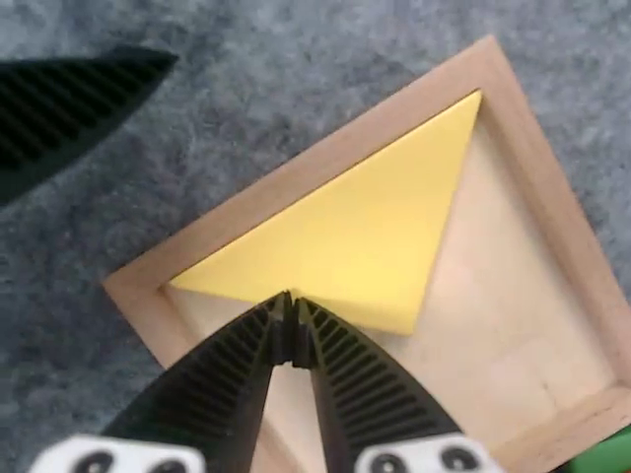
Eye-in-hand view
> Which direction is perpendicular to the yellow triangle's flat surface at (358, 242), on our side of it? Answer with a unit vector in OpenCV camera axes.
x=0.07, y=0.20, z=-0.98
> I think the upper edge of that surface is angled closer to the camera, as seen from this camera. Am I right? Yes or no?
Yes
